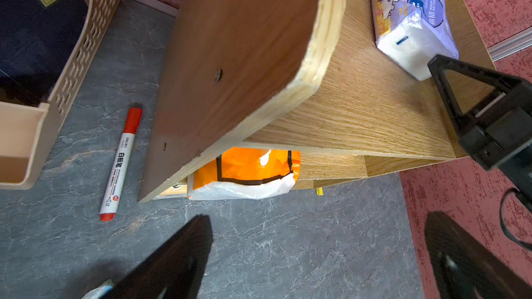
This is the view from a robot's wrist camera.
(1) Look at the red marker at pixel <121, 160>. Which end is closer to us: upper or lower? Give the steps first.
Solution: Ends: lower <105, 221>; upper <135, 107>
Axis, upper to lower (right, down, forward): (0.01, 0.97, -0.24)
Result: the lower end
